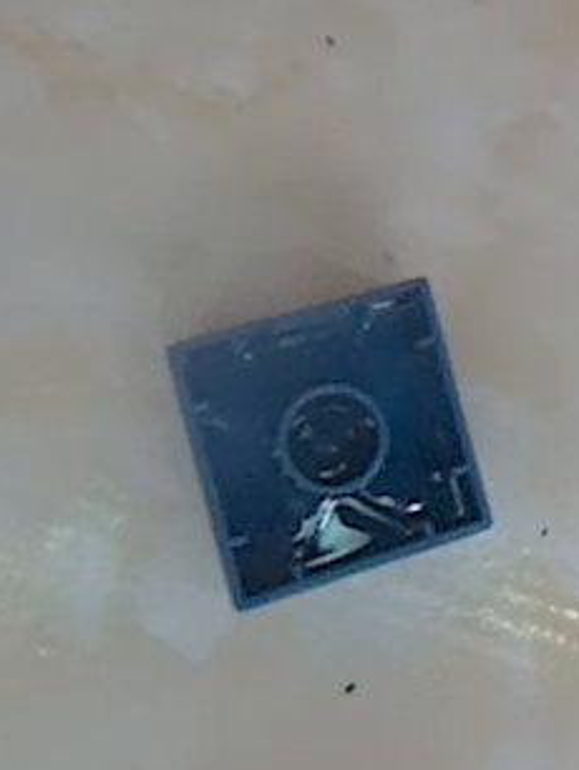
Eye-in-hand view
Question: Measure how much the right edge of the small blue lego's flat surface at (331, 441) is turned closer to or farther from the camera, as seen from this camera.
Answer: 2° farther from the camera

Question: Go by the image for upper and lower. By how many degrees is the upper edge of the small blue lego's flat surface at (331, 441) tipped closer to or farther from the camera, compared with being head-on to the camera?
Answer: 4° farther from the camera

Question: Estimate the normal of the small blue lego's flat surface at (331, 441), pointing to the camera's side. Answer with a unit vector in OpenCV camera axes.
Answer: (0.02, -0.09, -1.00)

